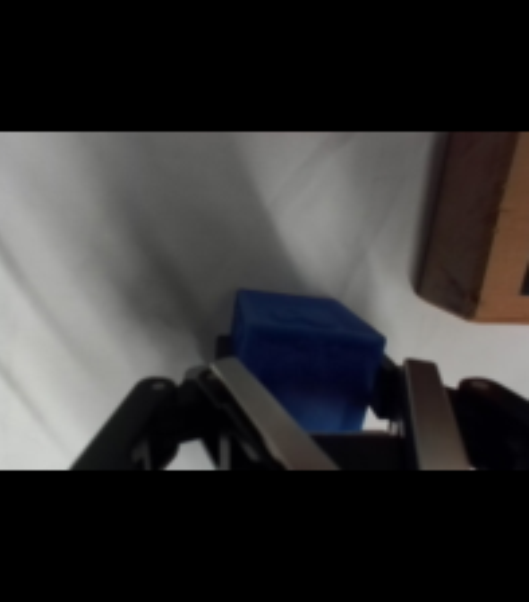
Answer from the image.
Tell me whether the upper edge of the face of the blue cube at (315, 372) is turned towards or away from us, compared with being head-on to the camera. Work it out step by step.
Normal (right, down, forward): (0.13, 0.19, -0.97)
Result: towards us
